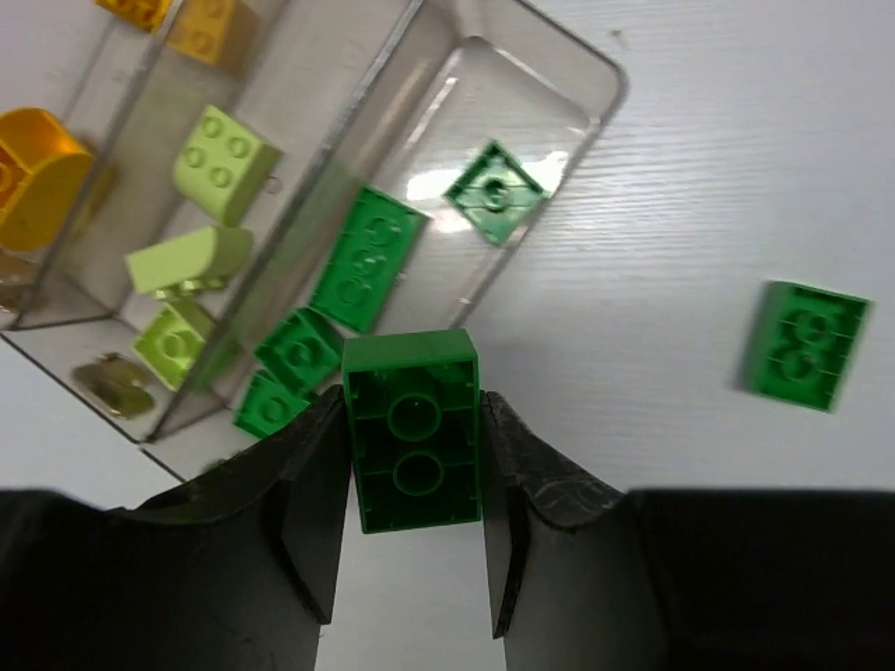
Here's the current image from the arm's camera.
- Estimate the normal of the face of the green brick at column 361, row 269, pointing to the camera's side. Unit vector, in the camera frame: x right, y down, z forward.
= x=-0.16, y=0.12, z=-0.98
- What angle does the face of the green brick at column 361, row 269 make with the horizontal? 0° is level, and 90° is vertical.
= 1°
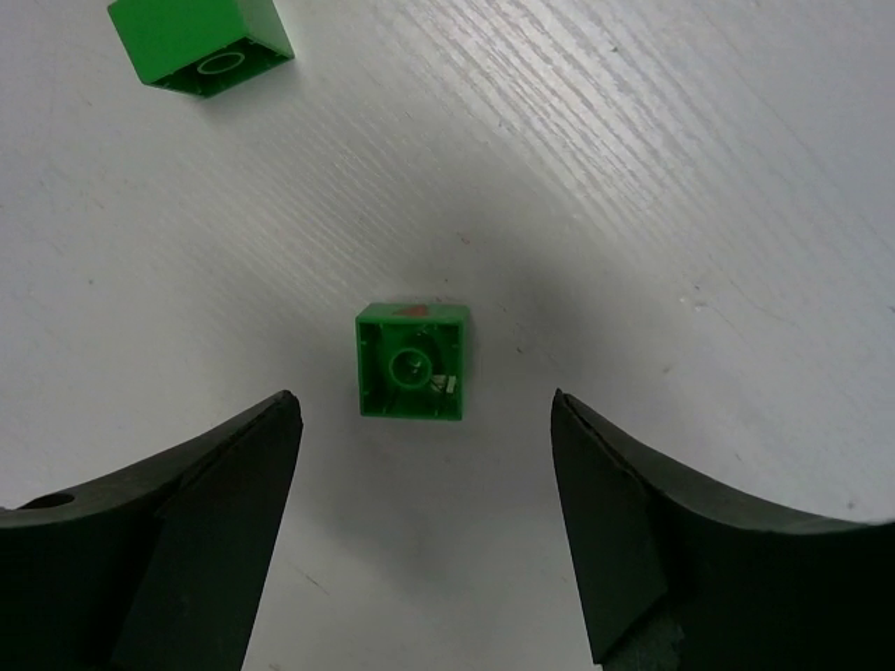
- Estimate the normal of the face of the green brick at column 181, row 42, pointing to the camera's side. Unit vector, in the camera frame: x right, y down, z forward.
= x=-0.11, y=0.30, z=-0.95
